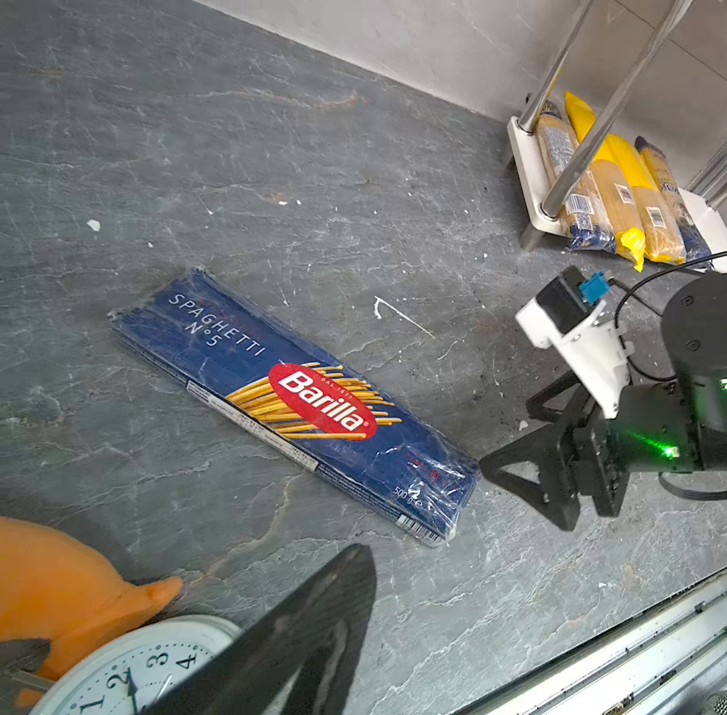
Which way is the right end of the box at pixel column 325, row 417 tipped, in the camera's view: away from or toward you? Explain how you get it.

Ends: right column 466, row 512; left column 139, row 291
Axis, left to right (right, down, forward): x=0.78, y=0.59, z=-0.21
Result: Toward me.

